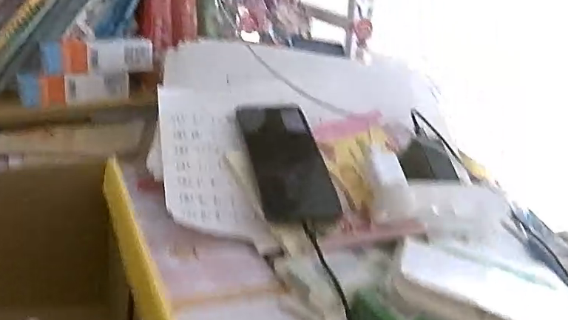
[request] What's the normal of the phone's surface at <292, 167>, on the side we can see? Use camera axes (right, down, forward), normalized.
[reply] x=0.11, y=-0.72, z=-0.69
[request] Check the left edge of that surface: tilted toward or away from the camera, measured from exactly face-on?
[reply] Toward
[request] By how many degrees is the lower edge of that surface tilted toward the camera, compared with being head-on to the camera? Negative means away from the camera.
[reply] 46
